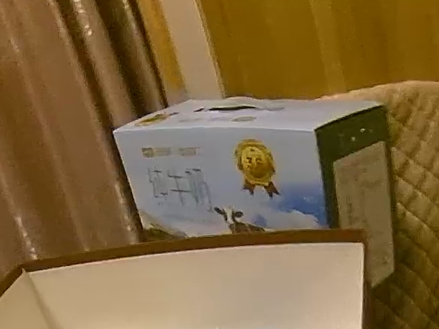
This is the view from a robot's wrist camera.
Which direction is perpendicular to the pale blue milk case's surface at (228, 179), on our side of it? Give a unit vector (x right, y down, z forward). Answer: [-0.66, 0.31, -0.68]
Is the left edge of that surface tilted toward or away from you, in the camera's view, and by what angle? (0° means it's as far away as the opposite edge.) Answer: Away from me by 44 degrees.
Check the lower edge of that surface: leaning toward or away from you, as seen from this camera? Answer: Away from me.
